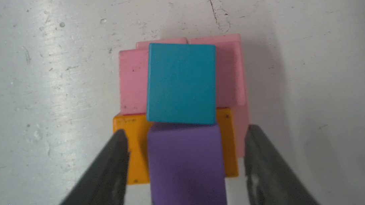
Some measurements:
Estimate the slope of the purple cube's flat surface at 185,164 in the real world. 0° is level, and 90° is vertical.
4°.
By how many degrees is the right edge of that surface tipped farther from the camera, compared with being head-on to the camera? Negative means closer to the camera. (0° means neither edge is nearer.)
3
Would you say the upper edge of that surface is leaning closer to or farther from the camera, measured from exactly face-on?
Closer.
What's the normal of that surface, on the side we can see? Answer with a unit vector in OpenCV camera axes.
(0.04, 0.27, -0.96)
